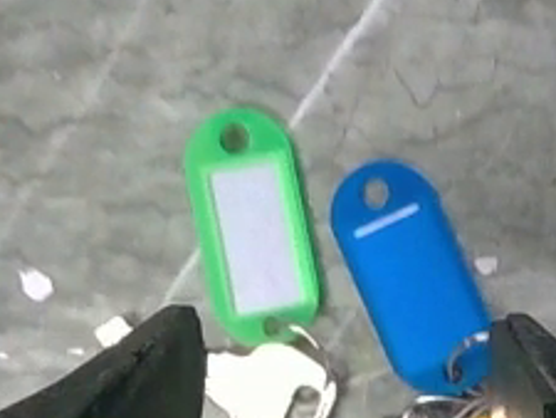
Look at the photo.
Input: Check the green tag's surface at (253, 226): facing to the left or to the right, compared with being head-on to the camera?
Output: left
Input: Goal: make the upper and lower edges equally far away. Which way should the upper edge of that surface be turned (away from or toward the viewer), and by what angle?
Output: turn it 1 deg toward the viewer
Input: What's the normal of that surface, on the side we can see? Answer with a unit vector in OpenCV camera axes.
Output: [-0.19, -0.04, -0.98]
